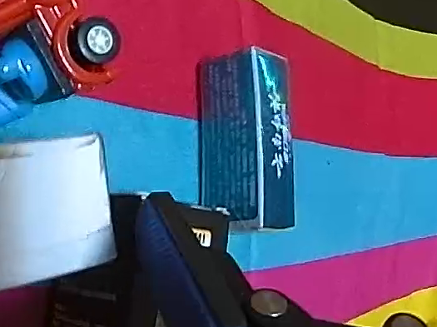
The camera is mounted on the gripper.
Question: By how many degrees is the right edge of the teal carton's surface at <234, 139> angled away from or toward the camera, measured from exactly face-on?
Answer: Toward the camera by 38 degrees.

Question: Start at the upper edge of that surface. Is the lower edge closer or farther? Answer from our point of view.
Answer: Closer.

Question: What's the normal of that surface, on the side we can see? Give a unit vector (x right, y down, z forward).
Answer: x=-0.64, y=-0.09, z=-0.77

